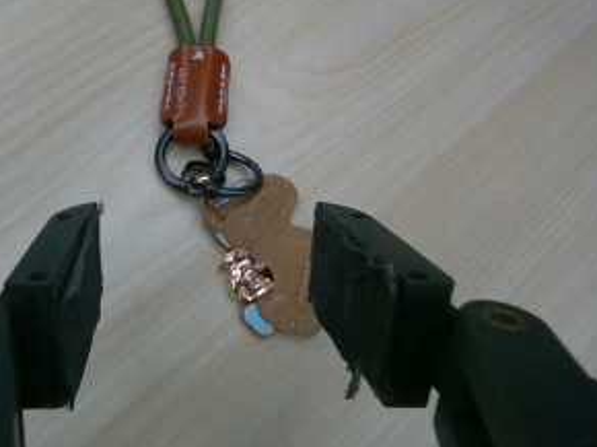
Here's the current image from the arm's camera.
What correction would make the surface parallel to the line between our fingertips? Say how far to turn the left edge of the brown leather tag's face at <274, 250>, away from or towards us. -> 0°
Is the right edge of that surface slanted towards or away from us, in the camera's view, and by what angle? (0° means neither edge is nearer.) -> away by 13°
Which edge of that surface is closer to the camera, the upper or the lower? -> lower
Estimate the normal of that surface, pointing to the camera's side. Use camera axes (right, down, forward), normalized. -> [0.26, -0.21, -0.94]
